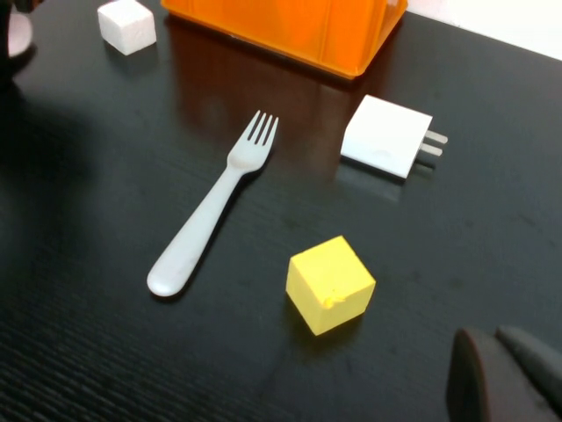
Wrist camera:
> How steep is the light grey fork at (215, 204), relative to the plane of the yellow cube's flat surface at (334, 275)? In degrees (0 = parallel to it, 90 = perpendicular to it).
4°.
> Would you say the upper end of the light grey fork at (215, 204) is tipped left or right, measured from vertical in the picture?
Right.
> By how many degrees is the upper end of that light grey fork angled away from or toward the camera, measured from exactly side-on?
37° away from the camera.
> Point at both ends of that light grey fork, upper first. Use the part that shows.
(273, 115) and (155, 294)
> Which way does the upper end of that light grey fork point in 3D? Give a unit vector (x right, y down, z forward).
(0.37, -0.69, 0.62)
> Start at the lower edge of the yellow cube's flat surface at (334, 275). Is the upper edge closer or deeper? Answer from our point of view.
Deeper.
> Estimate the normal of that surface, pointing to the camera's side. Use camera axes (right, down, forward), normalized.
(0.06, -0.59, -0.80)
